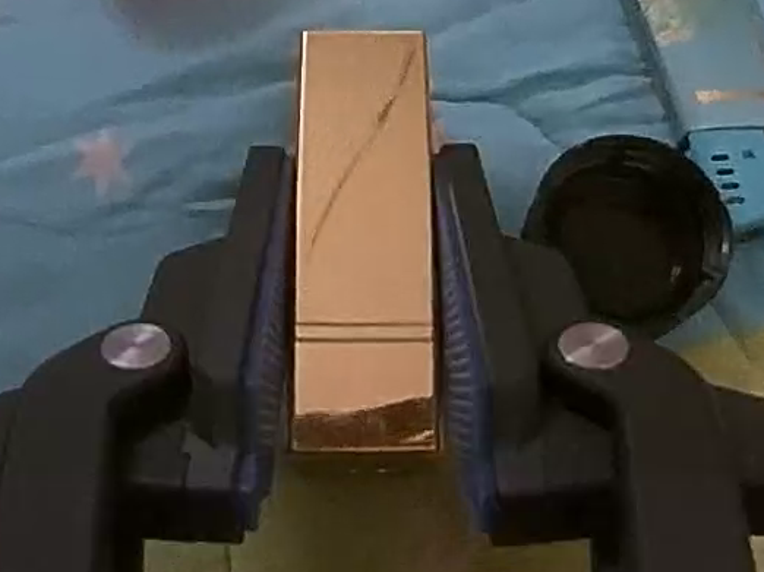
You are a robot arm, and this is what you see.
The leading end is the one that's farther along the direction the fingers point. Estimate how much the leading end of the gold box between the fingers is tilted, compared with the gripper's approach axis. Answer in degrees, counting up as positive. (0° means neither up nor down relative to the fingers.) 35
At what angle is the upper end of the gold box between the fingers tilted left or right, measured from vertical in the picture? right by 1°
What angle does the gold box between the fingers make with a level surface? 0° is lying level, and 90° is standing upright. 1°
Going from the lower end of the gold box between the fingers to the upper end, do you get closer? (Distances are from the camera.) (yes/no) no
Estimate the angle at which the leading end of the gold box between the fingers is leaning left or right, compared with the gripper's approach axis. right by 1°
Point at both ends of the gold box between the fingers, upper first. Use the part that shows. (x=363, y=32) and (x=357, y=454)
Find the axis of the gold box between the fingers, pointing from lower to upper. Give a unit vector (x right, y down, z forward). (0.00, -0.95, 0.30)
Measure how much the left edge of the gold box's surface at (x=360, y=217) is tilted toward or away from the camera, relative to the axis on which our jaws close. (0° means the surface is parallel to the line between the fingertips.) away from the camera by 2°
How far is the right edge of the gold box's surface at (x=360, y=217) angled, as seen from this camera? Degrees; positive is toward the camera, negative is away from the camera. 2
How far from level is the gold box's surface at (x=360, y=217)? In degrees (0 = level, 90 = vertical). 6°
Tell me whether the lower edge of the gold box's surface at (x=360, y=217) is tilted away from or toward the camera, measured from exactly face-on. toward the camera
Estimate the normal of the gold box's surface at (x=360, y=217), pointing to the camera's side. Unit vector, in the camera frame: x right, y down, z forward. (-0.01, -0.31, -0.95)
